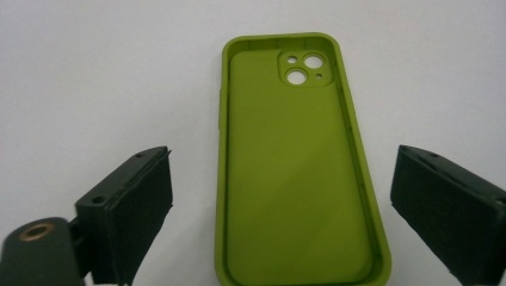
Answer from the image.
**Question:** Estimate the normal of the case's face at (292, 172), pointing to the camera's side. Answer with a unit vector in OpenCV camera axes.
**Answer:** x=-0.06, y=-0.45, z=-0.89

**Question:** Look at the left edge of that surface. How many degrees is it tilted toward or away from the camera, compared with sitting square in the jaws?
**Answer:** 3° away

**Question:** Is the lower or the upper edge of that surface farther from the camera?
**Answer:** Upper

